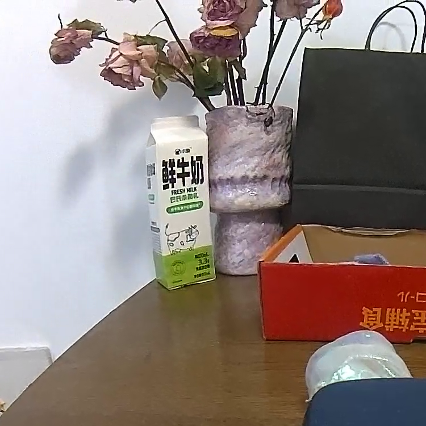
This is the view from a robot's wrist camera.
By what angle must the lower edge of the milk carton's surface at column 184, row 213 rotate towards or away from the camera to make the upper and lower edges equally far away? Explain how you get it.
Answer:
Normal (right, down, forward): x=0.33, y=0.06, z=-0.94
Result: turn it 3 degrees towards the camera
